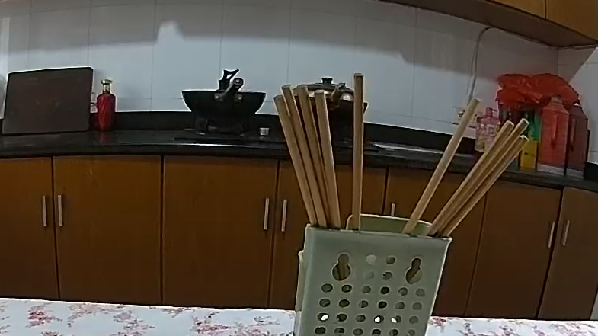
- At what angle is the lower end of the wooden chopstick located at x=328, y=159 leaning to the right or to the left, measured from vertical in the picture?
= right by 7°
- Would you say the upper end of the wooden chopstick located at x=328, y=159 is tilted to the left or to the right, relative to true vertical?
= left
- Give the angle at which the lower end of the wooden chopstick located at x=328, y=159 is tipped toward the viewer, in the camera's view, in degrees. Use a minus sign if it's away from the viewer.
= -30
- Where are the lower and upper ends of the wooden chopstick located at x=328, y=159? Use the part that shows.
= x=336, y=228 and x=318, y=91
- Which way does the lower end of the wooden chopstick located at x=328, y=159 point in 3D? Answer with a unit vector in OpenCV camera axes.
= [0.14, 0.85, 0.50]
